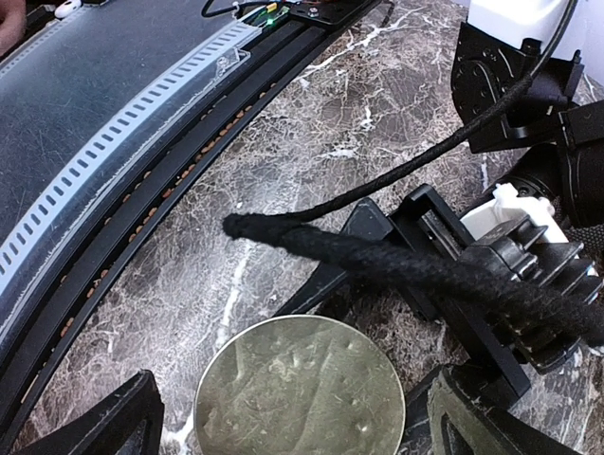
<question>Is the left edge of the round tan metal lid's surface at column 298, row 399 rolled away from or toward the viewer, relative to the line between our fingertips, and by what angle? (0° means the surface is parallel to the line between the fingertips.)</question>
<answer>6° toward the viewer</answer>
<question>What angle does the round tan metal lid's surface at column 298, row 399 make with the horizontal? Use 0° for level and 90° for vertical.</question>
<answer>5°</answer>
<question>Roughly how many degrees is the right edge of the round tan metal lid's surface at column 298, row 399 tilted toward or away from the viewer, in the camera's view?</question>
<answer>7° away from the viewer</answer>
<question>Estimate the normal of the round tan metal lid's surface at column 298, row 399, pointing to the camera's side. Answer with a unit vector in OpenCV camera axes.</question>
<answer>x=0.12, y=-0.45, z=-0.88</answer>
